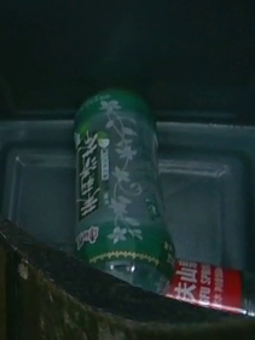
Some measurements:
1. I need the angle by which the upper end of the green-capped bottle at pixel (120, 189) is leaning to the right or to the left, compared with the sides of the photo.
Left by 6 degrees.
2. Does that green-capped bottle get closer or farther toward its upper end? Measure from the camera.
Farther.
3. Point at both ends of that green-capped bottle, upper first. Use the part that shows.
(109, 90) and (131, 292)
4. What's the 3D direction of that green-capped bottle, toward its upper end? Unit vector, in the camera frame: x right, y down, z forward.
(-0.08, -0.75, 0.66)
